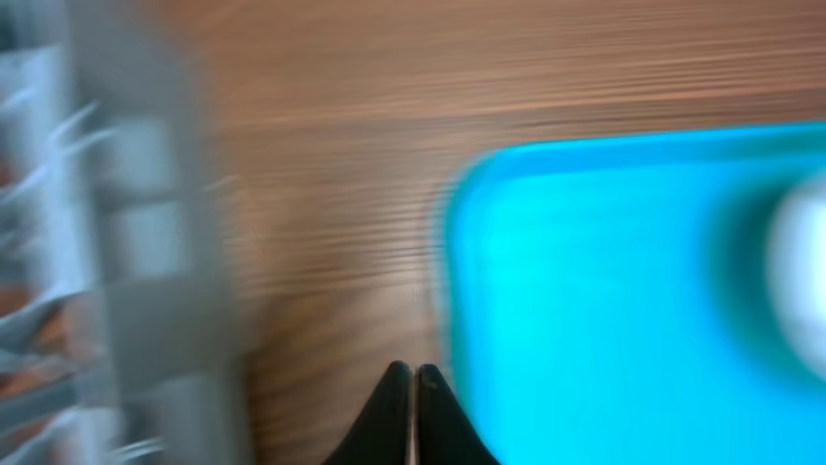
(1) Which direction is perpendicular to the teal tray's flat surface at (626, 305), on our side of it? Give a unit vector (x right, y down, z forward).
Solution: x=0.08, y=-0.08, z=-0.99
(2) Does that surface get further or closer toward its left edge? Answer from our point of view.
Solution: closer
